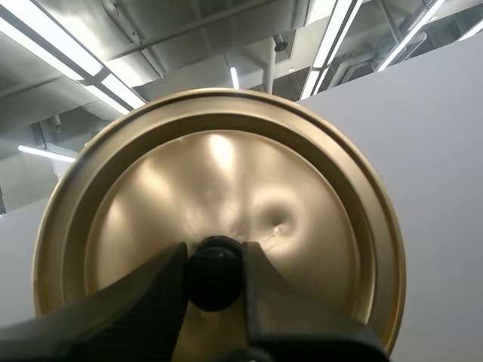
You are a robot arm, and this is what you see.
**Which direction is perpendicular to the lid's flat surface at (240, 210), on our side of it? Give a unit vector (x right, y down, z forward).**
(-0.02, -0.11, -0.99)

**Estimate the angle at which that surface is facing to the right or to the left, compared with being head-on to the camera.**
Left by 1°.

